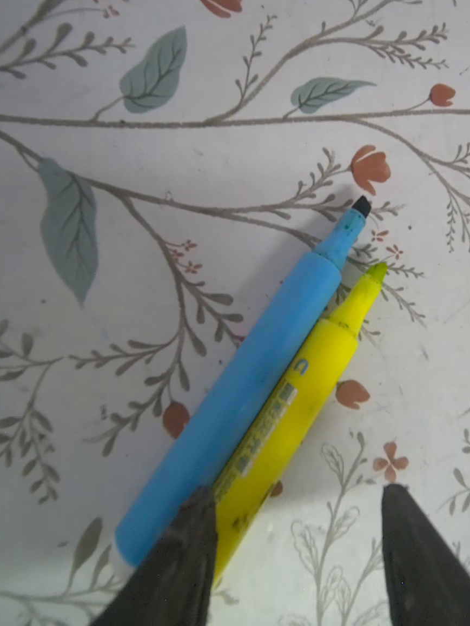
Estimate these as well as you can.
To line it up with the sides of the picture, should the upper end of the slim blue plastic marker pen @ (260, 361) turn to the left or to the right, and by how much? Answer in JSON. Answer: {"turn": "left", "degrees": 33}
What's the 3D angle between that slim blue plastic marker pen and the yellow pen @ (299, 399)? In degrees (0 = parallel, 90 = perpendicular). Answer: 3 deg
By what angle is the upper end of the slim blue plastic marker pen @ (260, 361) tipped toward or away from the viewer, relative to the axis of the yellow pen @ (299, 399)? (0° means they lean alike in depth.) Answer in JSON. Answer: {"direction": "toward", "degrees": 3}
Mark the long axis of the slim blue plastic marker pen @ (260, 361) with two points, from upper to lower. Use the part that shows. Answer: (367, 199) and (127, 563)
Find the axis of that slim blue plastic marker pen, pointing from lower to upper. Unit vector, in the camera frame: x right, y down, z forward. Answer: x=0.58, y=-0.81, z=0.04
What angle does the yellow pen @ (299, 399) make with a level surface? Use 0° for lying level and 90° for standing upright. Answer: 3 deg
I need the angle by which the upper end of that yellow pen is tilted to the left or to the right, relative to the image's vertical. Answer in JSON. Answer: {"direction": "right", "degrees": 32}
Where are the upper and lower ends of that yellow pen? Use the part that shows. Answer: (383, 262) and (196, 565)
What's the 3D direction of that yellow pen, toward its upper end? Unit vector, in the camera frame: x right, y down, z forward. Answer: x=0.59, y=-0.81, z=0.08
